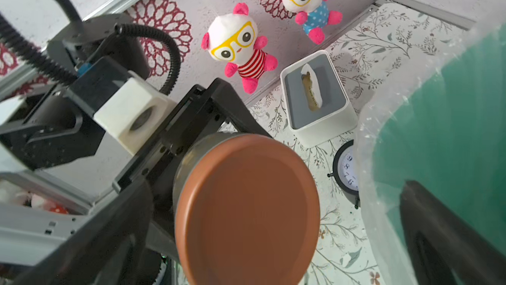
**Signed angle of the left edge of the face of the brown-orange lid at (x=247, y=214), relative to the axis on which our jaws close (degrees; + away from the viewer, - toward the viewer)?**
-26

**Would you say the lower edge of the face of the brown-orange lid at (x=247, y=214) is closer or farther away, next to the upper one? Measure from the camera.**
Farther away

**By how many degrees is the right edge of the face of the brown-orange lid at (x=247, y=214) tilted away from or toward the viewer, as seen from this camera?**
22° away

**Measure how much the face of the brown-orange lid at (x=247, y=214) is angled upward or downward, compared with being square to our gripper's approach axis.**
32° up

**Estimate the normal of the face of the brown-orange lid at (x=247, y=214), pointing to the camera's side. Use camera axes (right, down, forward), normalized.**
(0.36, 0.21, -0.91)

